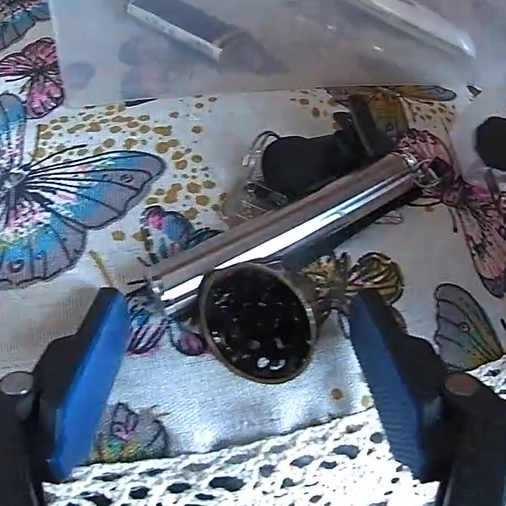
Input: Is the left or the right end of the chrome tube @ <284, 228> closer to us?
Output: The left end.
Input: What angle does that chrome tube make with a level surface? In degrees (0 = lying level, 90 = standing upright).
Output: 4°.
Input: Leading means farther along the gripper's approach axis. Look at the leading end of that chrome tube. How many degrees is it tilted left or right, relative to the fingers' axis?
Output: 64° right.
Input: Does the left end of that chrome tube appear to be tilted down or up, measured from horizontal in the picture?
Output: Down.
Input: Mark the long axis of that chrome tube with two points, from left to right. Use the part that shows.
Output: <147, 286> and <419, 166>
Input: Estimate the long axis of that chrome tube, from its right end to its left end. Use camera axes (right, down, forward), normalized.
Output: x=-0.87, y=0.38, z=-0.32
